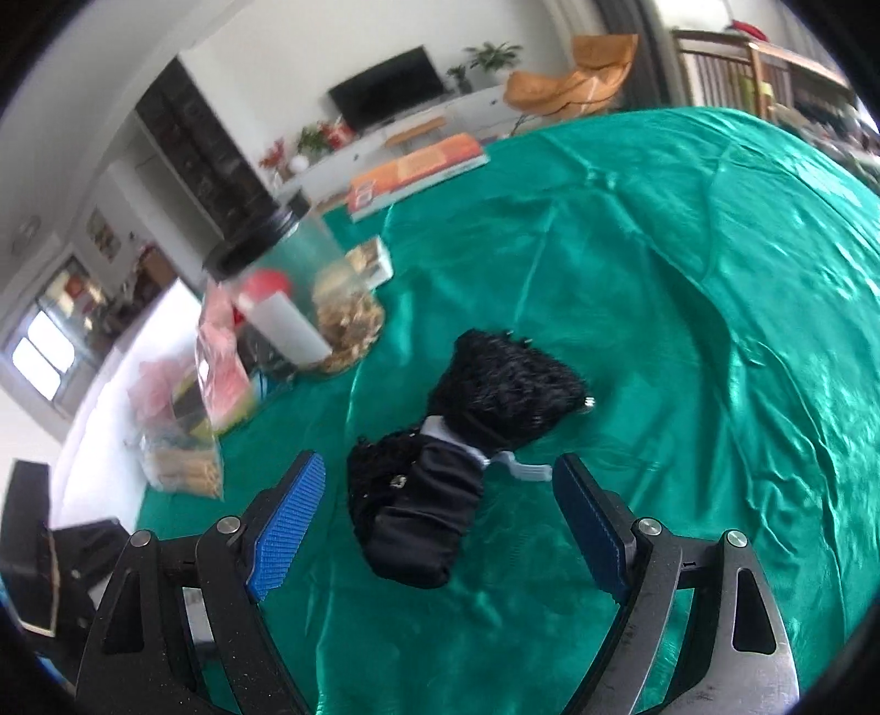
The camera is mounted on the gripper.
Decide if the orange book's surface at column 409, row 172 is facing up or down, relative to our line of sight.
Up.
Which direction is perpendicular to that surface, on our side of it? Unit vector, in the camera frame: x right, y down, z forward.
(-0.37, -0.56, -0.74)
